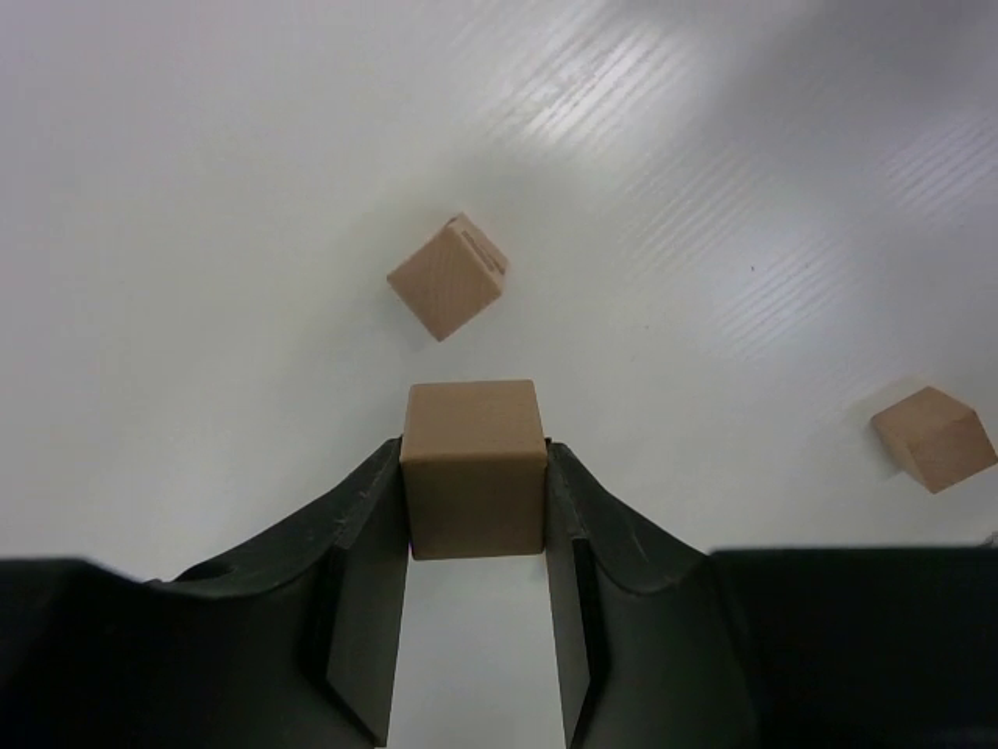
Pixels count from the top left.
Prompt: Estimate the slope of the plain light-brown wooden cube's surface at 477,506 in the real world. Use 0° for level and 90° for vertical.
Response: 13 degrees.

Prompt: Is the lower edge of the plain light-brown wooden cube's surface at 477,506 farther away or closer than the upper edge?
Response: Farther away.

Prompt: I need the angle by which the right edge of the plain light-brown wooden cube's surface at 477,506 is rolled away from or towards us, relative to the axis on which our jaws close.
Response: Away by 1 degree.

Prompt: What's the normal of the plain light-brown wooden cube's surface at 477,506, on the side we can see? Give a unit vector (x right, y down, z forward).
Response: [0.01, 0.51, -0.86]

